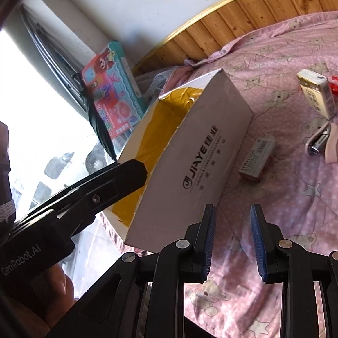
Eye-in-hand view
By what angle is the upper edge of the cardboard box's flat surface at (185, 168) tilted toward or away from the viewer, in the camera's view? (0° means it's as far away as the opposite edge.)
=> 3° toward
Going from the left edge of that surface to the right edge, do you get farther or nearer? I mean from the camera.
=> Farther
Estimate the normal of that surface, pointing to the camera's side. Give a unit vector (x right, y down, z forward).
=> (0.48, 0.05, -0.88)
